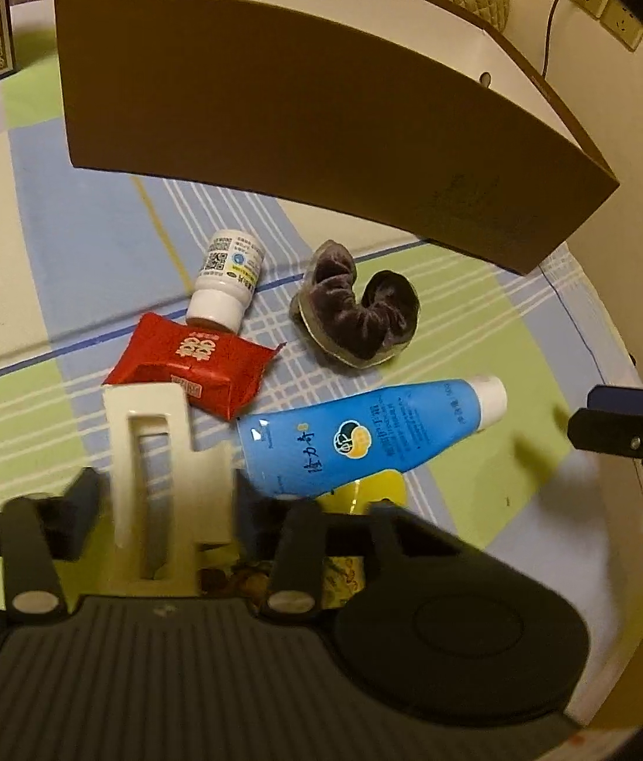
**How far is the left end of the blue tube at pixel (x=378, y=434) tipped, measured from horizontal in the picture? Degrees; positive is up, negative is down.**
-16

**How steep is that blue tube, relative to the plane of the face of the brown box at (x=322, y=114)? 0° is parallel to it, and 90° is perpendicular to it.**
18 degrees

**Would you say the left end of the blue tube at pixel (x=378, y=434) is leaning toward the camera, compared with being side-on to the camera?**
Yes

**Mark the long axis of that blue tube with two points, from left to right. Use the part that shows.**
(x=246, y=468) and (x=505, y=392)

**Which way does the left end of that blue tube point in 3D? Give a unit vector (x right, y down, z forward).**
[-0.94, 0.22, -0.27]

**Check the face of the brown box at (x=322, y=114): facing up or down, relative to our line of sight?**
Down

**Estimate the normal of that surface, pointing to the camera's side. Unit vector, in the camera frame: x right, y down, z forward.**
[0.00, 0.93, -0.36]

